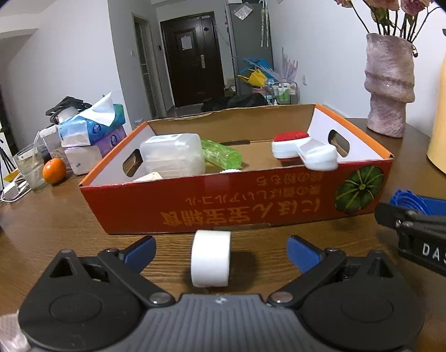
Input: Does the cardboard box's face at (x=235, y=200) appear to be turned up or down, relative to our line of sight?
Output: down
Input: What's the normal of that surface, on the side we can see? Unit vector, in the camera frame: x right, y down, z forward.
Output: x=-0.01, y=0.57, z=-0.82
